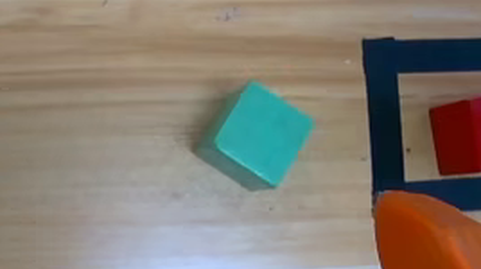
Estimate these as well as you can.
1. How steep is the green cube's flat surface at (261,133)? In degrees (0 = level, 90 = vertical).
1°
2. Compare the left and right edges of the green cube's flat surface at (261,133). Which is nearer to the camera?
left
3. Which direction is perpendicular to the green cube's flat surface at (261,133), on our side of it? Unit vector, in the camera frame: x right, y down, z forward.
x=0.27, y=-0.13, z=-0.95
